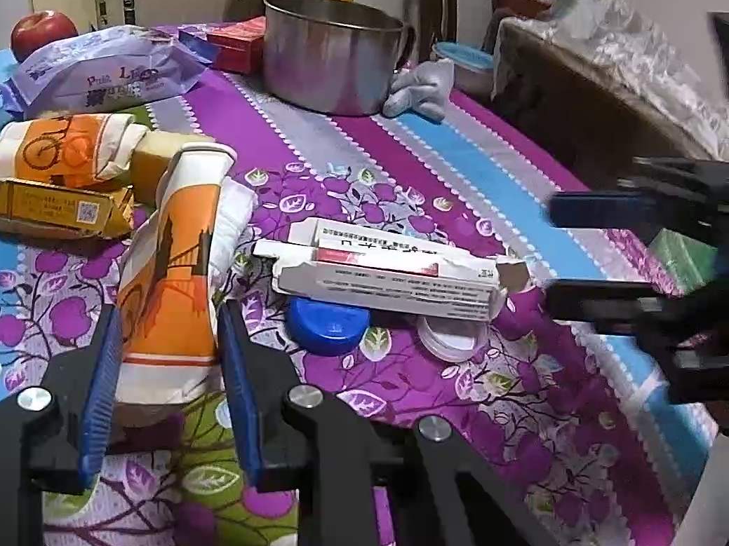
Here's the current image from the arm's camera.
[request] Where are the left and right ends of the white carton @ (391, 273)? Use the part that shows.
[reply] (254, 248) and (525, 297)
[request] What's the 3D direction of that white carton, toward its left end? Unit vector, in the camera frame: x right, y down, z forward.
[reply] x=-0.96, y=-0.18, z=-0.20
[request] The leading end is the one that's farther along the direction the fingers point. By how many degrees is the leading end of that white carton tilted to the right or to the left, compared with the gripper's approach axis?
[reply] left by 72°
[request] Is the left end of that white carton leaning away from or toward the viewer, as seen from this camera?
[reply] toward
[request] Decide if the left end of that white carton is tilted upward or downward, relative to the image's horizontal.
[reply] up
